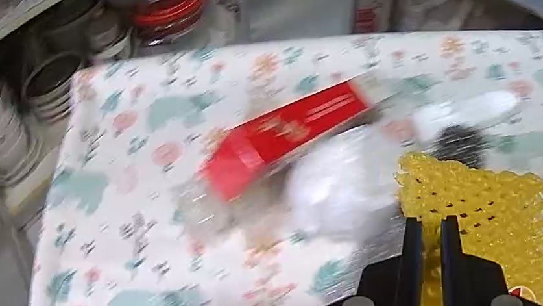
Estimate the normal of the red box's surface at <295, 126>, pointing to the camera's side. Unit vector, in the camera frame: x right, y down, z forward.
(0.43, -0.51, -0.74)
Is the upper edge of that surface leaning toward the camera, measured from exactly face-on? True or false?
false
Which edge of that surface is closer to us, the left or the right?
left
